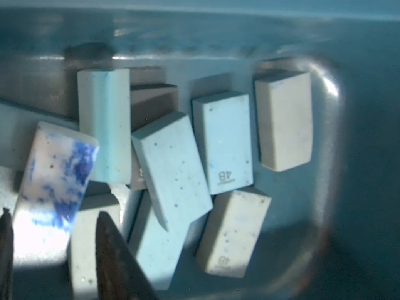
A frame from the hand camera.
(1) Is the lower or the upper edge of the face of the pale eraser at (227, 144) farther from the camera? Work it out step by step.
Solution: Normal (right, down, forward): (0.58, 0.33, -0.74)
Result: Lower
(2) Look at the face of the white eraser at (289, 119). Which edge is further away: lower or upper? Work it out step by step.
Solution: Normal (right, down, forward): (0.59, 0.32, -0.74)
Result: Lower
